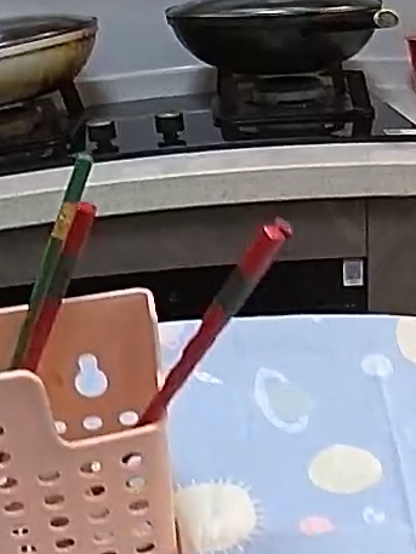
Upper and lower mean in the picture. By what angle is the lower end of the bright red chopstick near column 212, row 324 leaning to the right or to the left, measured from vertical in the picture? to the left by 35°
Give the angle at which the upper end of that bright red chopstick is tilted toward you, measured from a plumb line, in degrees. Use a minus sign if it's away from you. 21
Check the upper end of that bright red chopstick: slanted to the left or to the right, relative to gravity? to the right
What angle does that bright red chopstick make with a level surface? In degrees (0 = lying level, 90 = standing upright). 55°
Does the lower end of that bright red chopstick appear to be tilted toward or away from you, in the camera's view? away from me
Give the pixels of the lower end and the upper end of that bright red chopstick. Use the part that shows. column 141, row 428 and column 284, row 220
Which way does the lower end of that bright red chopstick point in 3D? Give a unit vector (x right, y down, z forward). x=-0.43, y=0.67, z=0.60
